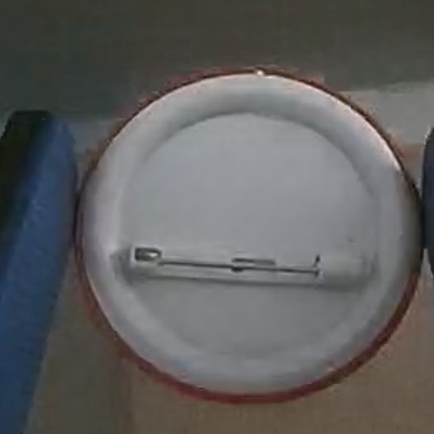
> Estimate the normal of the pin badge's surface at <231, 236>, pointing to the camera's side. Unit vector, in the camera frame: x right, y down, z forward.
[-0.05, -0.21, -0.98]
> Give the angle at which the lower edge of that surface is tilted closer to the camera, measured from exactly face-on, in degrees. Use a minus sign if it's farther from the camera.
11
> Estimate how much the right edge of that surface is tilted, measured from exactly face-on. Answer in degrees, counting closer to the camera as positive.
2
